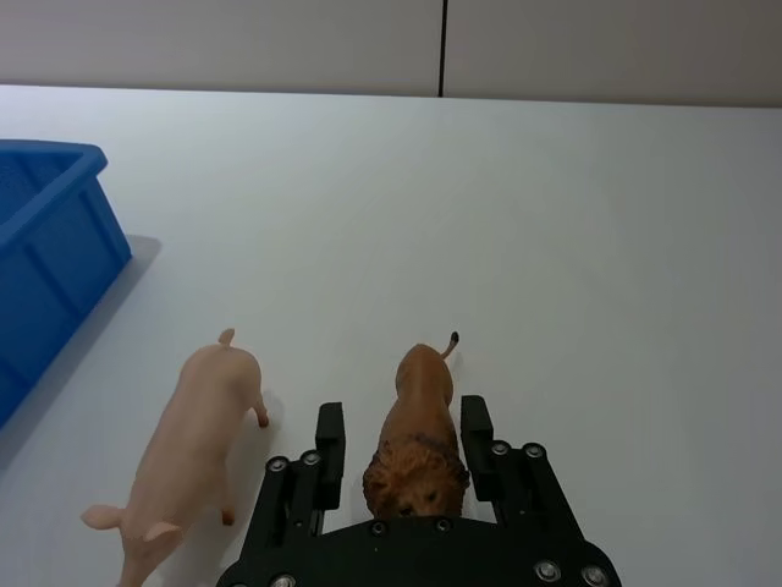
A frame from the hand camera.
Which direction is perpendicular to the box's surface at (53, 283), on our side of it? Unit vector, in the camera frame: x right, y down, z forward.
[0.99, 0.12, -0.02]
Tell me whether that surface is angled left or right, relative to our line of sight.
Right.
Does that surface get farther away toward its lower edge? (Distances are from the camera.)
Yes.
